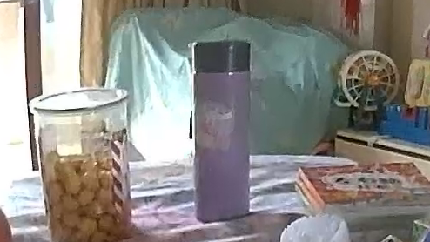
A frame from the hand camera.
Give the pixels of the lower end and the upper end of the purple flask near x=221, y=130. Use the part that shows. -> x=224, y=222 and x=221, y=39
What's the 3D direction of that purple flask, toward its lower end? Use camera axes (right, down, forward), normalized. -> x=0.02, y=0.99, z=0.10
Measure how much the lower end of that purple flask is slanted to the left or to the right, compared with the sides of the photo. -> 1 degree right.
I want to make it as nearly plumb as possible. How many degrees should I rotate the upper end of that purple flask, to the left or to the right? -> 0 degrees.
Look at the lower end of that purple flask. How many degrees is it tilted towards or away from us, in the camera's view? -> 7 degrees away.
